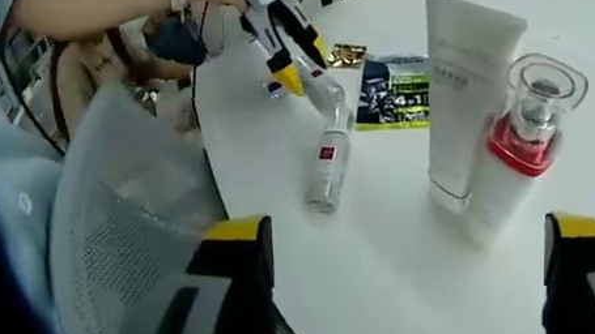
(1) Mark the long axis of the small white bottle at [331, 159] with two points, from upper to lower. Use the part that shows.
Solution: [343, 106] and [320, 212]
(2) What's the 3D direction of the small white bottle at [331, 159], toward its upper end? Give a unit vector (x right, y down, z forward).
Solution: [0.26, -0.81, 0.53]
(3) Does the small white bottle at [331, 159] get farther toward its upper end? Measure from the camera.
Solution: Yes
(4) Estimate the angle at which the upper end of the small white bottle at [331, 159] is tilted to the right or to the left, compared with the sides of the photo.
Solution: 12 degrees right
